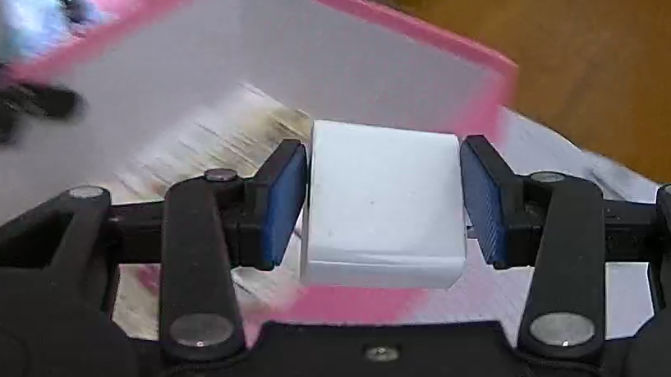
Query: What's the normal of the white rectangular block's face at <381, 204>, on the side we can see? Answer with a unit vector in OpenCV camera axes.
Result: (0.05, -0.37, -0.93)
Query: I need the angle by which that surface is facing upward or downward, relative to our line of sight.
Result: up by 20°
